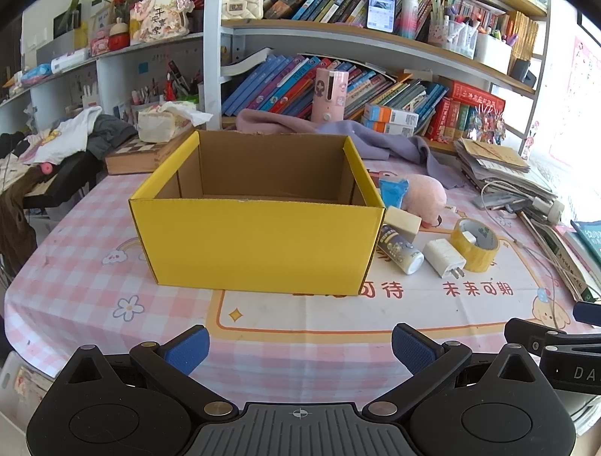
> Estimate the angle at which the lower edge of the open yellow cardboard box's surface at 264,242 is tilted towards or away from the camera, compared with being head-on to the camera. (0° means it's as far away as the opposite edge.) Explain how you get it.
Normal (right, down, forward): (0.02, 0.60, -0.80)
Result: away by 40 degrees
